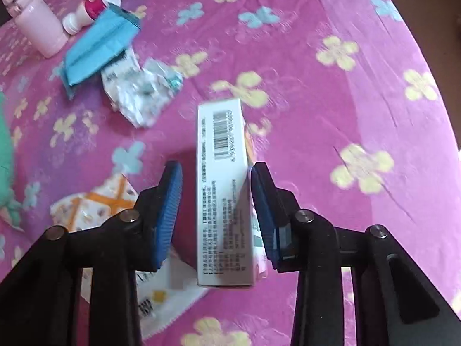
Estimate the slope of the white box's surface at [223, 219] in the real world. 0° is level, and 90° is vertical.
7°
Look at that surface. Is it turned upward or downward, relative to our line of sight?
Up
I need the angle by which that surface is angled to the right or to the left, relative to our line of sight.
Left by 9°
